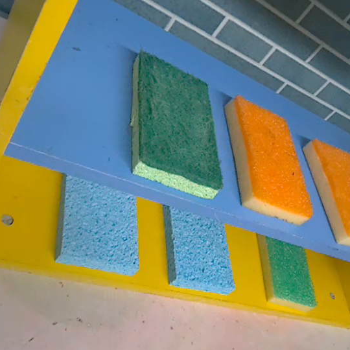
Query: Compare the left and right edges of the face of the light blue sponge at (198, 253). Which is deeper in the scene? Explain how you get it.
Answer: Normal (right, down, forward): [0.51, -0.56, -0.66]
Result: The right edge.
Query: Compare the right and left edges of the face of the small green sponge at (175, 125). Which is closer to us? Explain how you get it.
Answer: Normal (right, down, forward): [0.52, -0.54, -0.66]
Result: The left edge.
